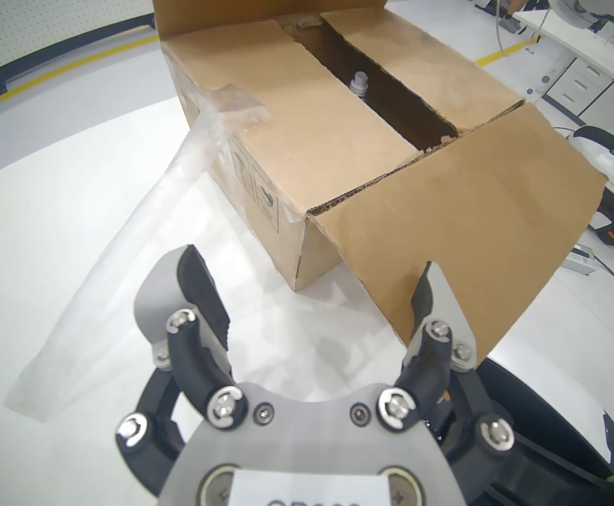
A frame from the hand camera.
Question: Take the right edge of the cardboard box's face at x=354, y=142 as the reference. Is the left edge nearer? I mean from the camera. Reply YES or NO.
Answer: YES

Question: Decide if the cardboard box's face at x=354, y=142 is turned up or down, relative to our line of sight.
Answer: up

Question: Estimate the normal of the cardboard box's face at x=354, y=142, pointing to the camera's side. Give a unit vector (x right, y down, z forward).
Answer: x=0.11, y=-0.41, z=-0.90

